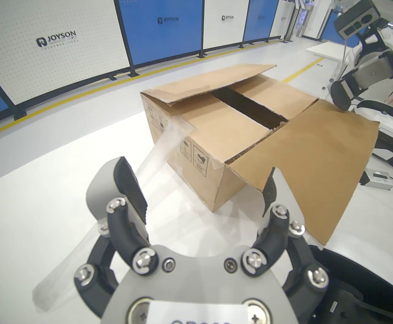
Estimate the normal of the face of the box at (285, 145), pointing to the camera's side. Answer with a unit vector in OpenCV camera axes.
[-0.03, -0.66, -0.75]

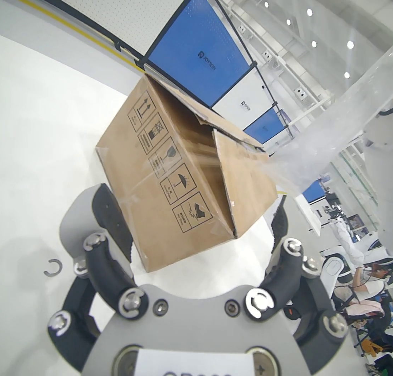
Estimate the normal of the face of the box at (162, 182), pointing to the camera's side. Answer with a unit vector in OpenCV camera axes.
[-0.53, 0.09, -0.85]

